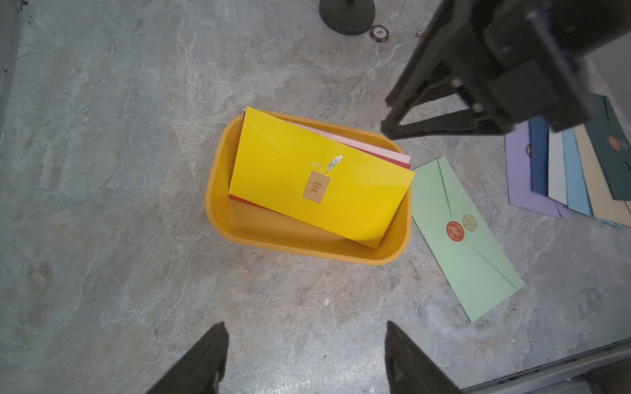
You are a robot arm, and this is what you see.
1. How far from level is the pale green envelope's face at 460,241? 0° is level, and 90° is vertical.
0°
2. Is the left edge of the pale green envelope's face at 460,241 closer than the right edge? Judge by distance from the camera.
yes
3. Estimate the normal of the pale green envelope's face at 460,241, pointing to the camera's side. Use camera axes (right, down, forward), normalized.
(0.16, -0.30, -0.94)
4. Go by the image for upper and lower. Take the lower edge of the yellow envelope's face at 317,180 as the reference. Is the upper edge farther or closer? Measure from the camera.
closer
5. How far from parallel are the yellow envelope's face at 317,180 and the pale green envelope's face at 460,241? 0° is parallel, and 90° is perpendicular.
40°
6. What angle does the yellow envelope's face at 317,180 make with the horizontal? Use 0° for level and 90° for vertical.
40°
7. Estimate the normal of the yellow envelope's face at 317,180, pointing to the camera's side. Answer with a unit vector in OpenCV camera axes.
(-0.04, 0.35, -0.94)
